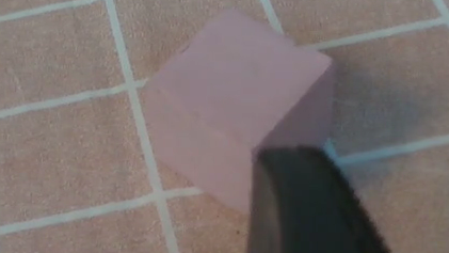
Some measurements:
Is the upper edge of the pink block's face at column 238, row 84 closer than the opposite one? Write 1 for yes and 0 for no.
0
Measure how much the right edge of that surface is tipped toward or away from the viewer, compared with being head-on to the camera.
4° toward
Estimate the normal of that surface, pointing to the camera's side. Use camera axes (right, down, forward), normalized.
x=-0.06, y=-0.59, z=-0.81
